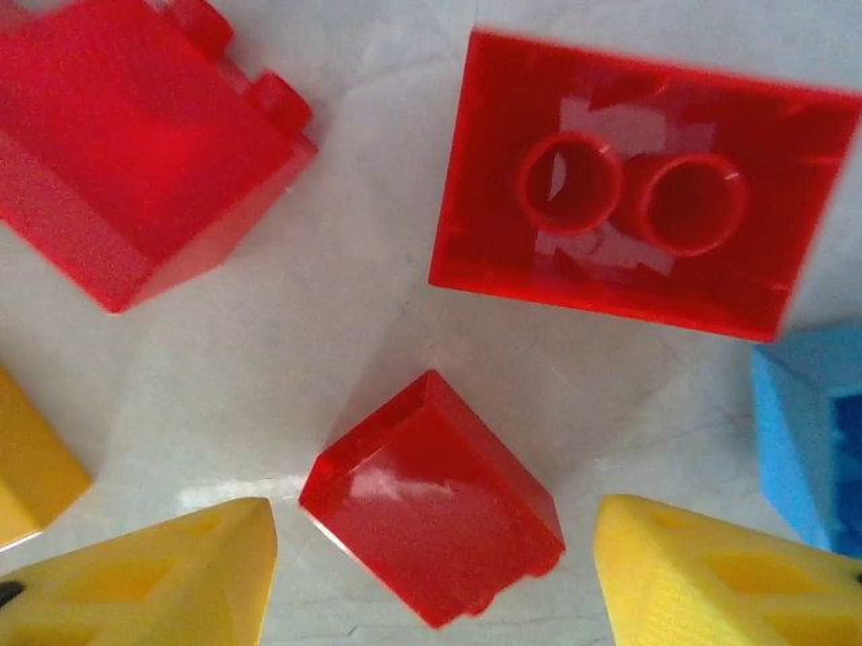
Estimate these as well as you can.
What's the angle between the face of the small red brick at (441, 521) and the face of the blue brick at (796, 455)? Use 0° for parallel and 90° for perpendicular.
88°
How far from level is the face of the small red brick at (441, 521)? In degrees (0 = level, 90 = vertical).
1°
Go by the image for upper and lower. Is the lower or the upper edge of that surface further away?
lower
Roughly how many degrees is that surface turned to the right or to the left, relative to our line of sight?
1° left
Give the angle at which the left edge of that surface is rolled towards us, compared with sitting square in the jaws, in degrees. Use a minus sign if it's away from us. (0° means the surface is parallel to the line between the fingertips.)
-2
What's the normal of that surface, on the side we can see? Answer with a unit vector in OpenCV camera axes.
[-0.03, 0.30, -0.95]
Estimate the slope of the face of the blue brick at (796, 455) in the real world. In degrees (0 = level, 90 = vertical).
89°
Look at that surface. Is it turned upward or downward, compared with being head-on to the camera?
down
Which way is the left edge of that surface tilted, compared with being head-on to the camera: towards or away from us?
away
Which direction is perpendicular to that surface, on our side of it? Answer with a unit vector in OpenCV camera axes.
[-0.97, 0.20, 0.14]
